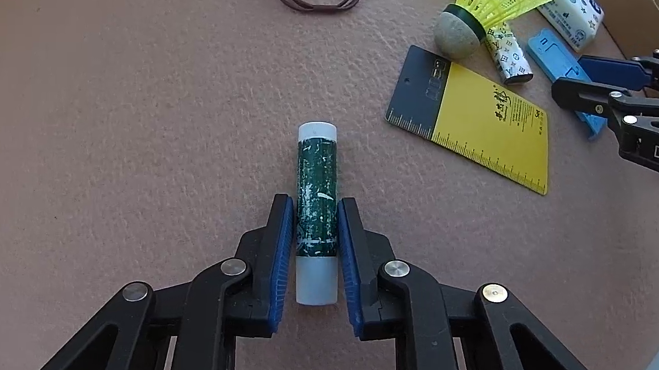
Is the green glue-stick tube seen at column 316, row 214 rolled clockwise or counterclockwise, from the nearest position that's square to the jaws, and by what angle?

0 degrees

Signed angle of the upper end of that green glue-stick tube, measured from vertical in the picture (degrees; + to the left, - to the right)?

0

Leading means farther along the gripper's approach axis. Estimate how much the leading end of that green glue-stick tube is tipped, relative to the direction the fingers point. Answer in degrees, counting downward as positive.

-52

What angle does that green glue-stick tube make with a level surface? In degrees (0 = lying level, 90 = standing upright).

0 degrees

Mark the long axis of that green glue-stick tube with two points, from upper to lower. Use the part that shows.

column 317, row 122 and column 316, row 305

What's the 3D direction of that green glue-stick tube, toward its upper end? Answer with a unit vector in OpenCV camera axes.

(-0.01, -0.98, 0.19)

